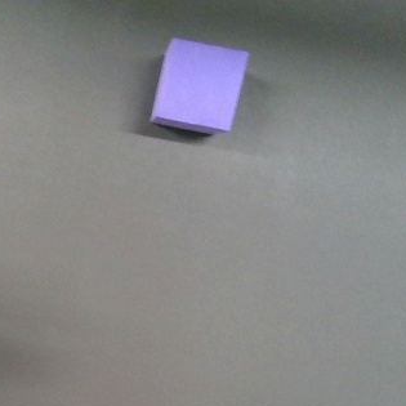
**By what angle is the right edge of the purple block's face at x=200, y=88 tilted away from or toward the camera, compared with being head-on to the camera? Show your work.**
Normal (right, down, forward): [0.10, 0.06, -0.99]
Result: Away from the camera by 5°

